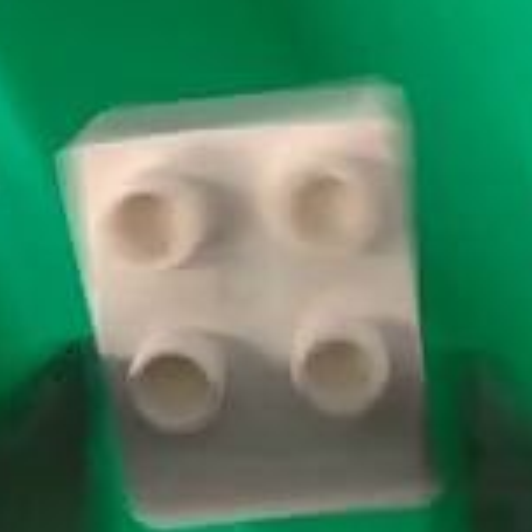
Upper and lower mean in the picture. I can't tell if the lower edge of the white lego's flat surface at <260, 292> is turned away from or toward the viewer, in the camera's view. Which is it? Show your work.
Normal (right, down, forward): [-0.10, 0.28, -0.95]
Result: Away
